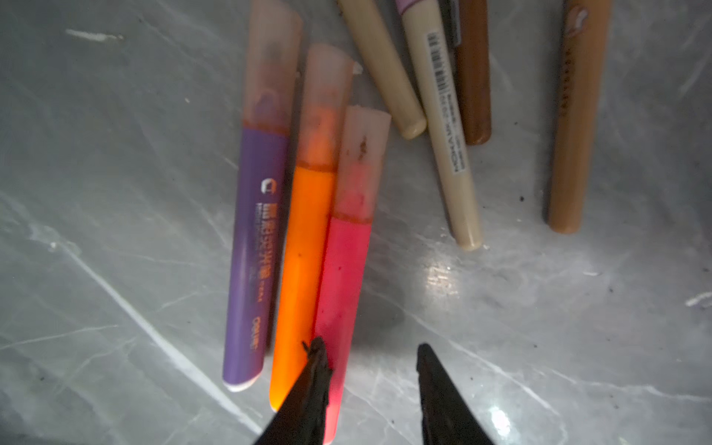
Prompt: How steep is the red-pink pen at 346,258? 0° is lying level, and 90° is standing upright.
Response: 3°

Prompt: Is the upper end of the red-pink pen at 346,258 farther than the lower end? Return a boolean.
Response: false

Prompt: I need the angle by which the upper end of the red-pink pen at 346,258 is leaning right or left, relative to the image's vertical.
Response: right by 6°

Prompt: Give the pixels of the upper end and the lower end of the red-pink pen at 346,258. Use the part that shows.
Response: 364,107 and 326,443

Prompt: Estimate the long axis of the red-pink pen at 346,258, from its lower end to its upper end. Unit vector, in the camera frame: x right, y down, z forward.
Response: x=0.12, y=-0.97, z=-0.20

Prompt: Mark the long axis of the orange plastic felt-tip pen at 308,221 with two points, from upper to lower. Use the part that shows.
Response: 333,47 and 283,410

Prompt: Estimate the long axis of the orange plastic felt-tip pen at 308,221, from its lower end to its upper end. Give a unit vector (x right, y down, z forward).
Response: x=0.17, y=-0.96, z=-0.20

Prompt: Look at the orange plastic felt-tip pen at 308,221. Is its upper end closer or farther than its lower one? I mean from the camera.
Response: closer

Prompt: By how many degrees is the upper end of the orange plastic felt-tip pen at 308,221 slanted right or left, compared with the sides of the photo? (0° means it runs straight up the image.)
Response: right by 8°

